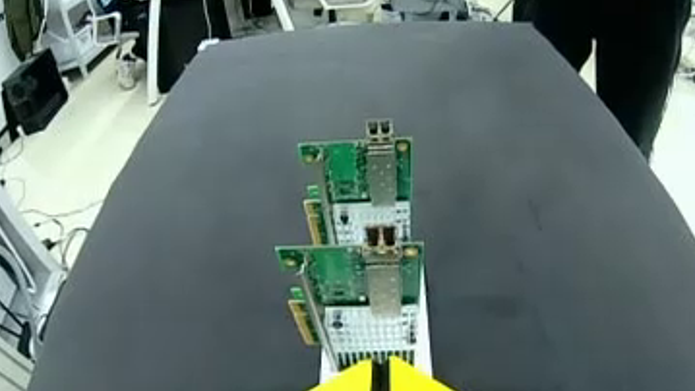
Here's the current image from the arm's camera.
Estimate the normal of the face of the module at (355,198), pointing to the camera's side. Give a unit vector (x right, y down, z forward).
(-0.20, 0.55, -0.81)
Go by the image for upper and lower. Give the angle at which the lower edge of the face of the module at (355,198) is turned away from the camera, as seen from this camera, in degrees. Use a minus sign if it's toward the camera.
34
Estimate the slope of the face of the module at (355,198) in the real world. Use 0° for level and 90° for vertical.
79°
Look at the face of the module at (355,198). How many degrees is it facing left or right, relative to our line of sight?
Left by 13°
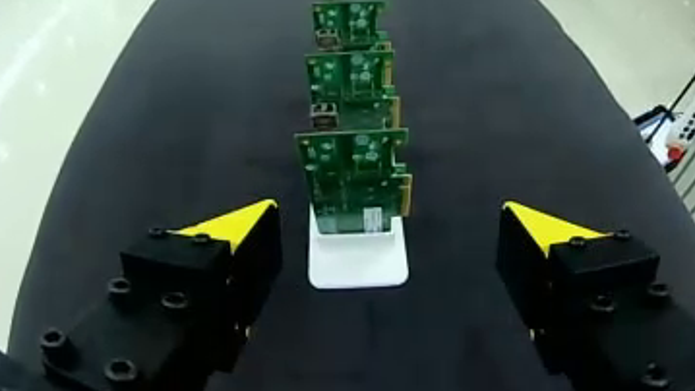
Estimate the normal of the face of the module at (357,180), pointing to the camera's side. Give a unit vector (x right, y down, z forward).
(0.03, 0.82, -0.57)
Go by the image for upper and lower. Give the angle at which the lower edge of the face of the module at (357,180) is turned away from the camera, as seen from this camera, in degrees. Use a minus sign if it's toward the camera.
53
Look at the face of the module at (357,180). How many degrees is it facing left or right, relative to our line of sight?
Right by 4°
